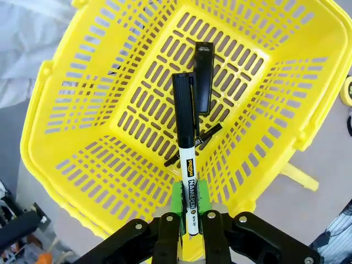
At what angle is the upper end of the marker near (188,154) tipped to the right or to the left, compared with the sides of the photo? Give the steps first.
Ends: upper (184,73); lower (191,235)
Result: 3° left
